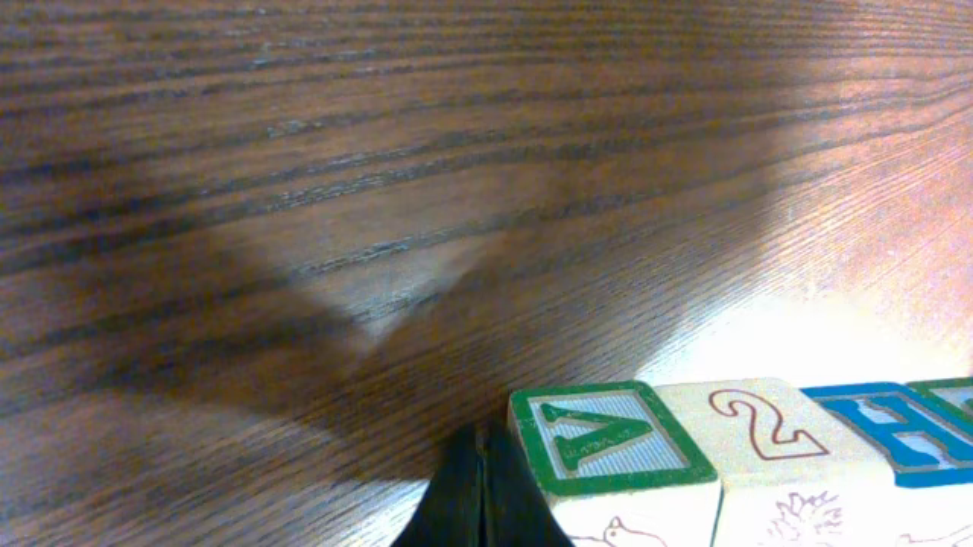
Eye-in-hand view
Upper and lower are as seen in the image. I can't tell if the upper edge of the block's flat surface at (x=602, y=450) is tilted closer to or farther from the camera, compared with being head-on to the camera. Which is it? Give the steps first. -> Normal (right, down, forward): x=0.03, y=-0.94, z=-0.34
Result: Farther
